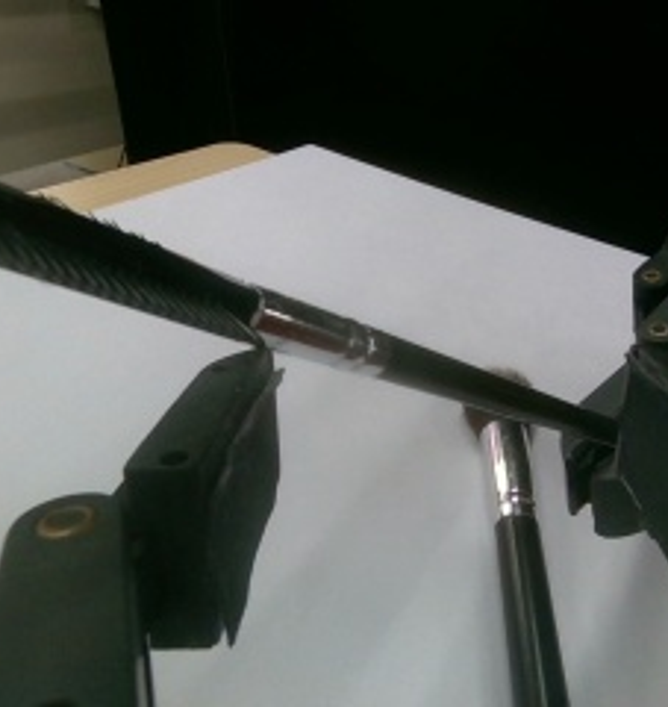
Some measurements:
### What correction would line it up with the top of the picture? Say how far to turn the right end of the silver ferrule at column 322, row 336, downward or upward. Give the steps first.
Ends: right column 388, row 356; left column 256, row 316
Result: Turn it 17° upward.

